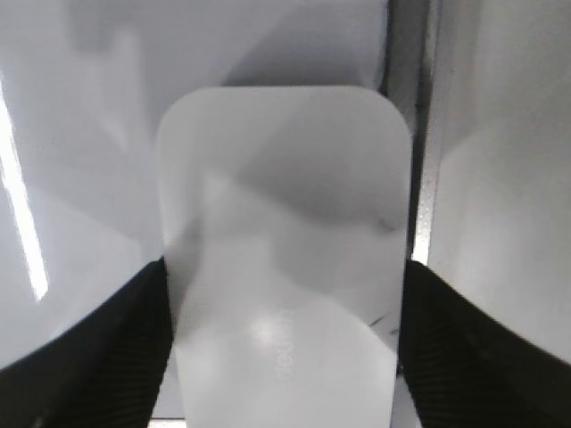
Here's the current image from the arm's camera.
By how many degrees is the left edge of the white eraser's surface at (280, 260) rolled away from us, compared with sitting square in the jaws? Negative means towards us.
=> 3
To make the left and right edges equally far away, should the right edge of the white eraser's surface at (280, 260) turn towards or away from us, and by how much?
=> Turn it away from us by 2°
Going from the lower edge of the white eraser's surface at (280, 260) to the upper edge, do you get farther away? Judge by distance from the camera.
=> Nope
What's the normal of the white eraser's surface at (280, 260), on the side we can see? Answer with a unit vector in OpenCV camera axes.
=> [-0.03, 0.35, -0.94]
